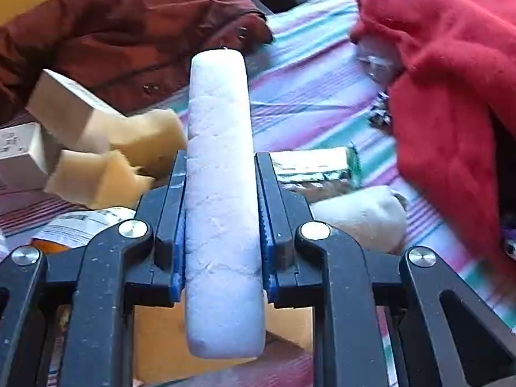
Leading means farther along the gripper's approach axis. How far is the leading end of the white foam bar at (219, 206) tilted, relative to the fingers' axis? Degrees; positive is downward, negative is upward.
-33
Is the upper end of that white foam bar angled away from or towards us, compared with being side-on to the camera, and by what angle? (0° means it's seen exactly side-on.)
25 degrees away from us
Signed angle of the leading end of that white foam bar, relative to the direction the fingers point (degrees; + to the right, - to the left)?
-1
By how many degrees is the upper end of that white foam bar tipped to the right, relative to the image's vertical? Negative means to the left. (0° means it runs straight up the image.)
-1
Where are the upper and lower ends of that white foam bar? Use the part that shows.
(217, 50) and (222, 359)
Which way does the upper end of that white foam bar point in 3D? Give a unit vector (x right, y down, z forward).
(-0.07, -0.93, 0.37)
